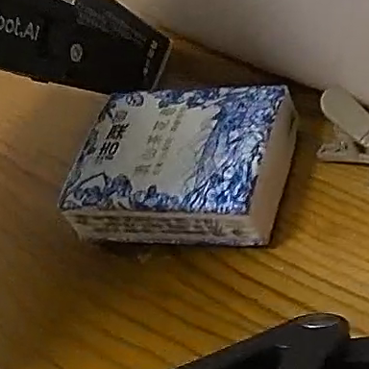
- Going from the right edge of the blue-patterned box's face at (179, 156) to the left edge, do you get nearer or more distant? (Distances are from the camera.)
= more distant
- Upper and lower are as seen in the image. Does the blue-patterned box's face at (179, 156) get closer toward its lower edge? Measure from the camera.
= yes
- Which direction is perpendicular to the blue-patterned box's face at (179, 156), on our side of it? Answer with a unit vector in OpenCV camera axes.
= x=-0.37, y=-0.63, z=-0.69
